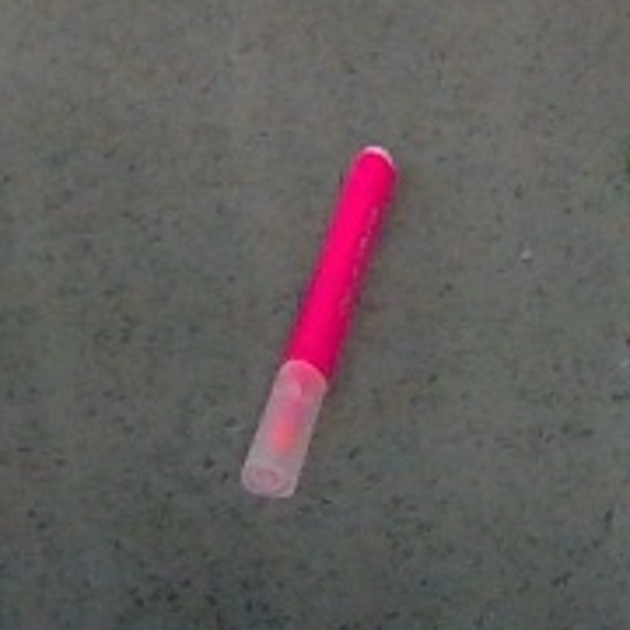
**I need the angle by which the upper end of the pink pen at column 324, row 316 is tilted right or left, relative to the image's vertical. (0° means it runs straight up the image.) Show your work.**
Ends: upper column 381, row 149; lower column 262, row 496
Result: right by 19°

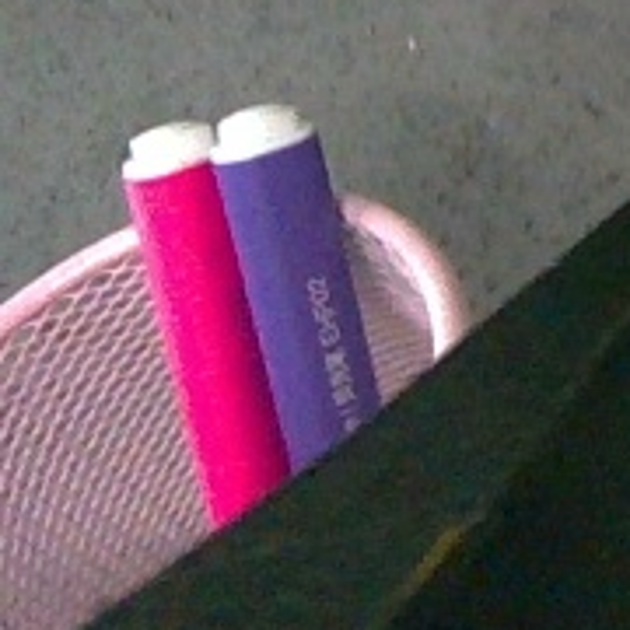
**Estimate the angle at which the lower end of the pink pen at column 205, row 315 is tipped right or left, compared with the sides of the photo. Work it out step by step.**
Ends: lower column 255, row 510; upper column 157, row 127
Result: right by 14°

